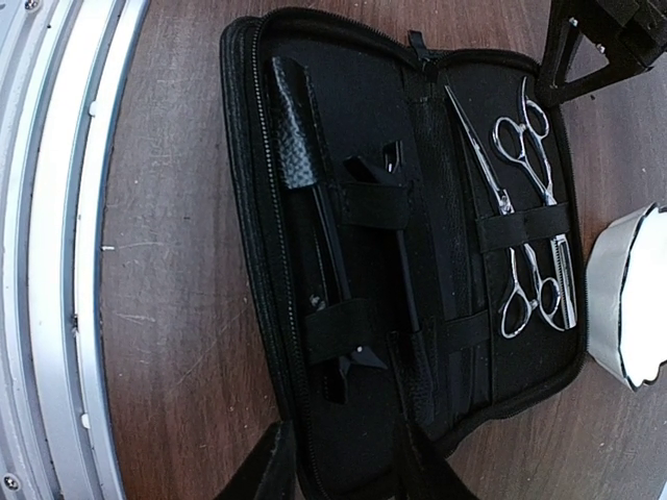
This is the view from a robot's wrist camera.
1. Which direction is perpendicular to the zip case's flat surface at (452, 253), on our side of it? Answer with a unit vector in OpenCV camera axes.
(0.27, 0.00, -0.96)
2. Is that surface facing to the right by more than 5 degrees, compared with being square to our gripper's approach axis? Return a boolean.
true
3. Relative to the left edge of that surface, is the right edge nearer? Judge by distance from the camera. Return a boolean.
false
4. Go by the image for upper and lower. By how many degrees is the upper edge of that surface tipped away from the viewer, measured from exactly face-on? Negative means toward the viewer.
-1
